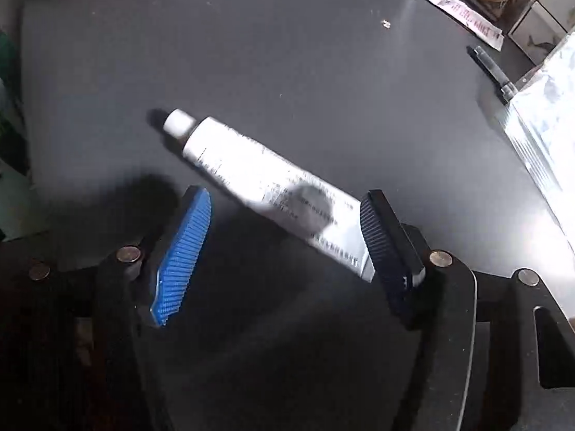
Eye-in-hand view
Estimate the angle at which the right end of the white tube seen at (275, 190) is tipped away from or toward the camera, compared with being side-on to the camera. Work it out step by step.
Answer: Ends: right (384, 260); left (170, 113)
Axis, left to right (right, down, forward): [0.82, 0.55, 0.16]
Result: Away from the camera by 6 deg
